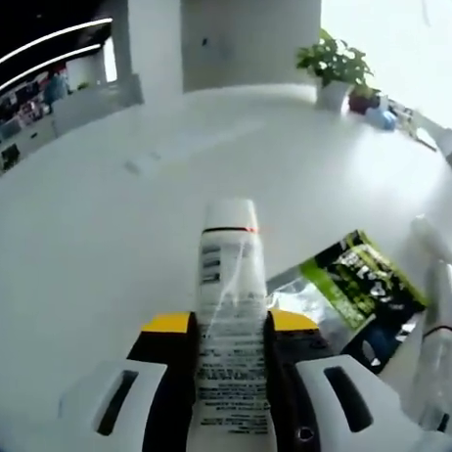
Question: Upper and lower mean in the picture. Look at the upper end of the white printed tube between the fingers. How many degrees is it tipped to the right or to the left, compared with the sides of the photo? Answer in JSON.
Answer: {"direction": "none", "degrees": 0}

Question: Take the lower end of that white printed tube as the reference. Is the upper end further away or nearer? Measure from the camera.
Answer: Further away.

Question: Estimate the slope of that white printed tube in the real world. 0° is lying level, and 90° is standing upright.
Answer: 4°.

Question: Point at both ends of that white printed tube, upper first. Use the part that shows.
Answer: (x=231, y=199) and (x=231, y=434)

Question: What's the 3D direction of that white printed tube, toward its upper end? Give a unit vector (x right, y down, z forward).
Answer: x=0.01, y=-0.75, z=0.66

